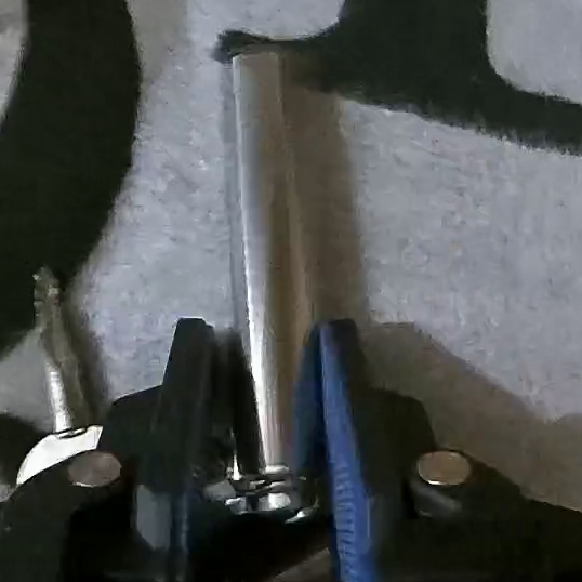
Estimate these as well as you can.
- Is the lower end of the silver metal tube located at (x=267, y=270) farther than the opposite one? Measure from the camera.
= No
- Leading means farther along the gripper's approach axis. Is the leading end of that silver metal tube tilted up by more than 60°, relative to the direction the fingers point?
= No
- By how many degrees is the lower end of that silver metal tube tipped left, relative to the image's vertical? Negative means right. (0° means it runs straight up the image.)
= -3
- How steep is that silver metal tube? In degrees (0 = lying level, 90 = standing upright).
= 2°
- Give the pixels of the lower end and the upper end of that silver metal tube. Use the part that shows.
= (x=278, y=489) and (x=255, y=49)
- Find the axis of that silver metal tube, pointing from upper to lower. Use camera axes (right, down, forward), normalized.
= x=0.06, y=0.89, z=-0.45
